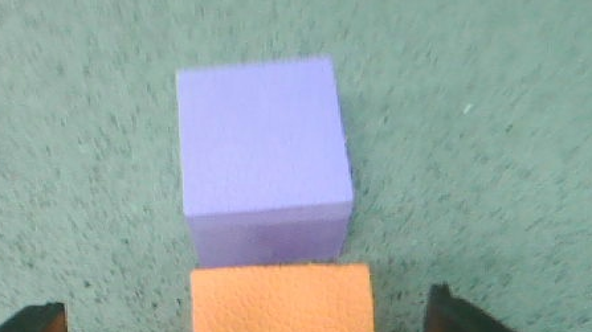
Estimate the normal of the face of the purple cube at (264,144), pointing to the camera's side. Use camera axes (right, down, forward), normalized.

x=0.03, y=-0.45, z=-0.89

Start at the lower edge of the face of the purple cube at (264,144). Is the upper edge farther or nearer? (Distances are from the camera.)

Farther.

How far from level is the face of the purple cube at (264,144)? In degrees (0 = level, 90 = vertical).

1°.

